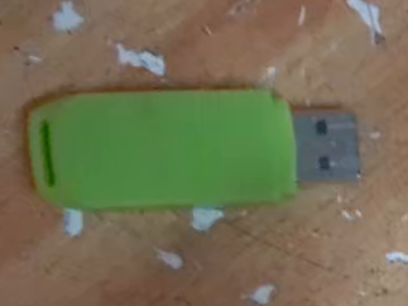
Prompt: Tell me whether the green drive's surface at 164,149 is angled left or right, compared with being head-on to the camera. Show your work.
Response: Normal (right, down, forward): (-0.21, -0.19, -0.96)
Result: Left

